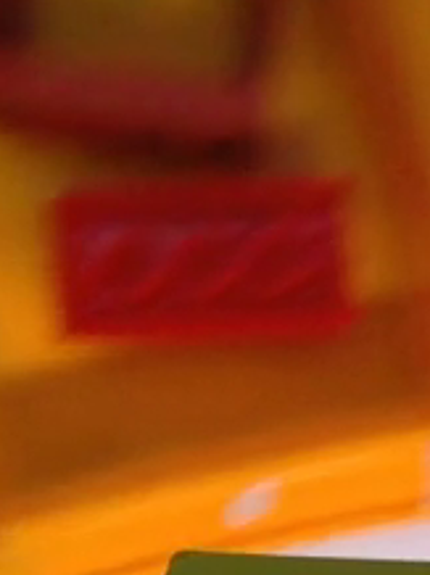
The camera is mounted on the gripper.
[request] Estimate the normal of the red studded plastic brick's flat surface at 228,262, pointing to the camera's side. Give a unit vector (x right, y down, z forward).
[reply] x=-0.01, y=0.03, z=-1.00
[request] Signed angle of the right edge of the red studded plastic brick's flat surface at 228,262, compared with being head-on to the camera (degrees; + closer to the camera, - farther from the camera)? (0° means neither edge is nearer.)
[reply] 0
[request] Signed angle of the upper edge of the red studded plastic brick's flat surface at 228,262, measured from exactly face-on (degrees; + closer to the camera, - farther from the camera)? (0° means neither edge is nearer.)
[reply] 1
